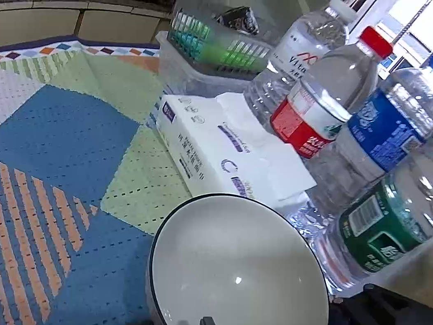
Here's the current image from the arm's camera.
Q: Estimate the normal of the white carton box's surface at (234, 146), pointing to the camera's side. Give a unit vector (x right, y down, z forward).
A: x=0.36, y=-0.66, z=-0.66
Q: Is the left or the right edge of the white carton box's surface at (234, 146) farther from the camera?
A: The right edge.
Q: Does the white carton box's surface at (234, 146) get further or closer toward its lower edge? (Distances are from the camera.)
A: Closer.
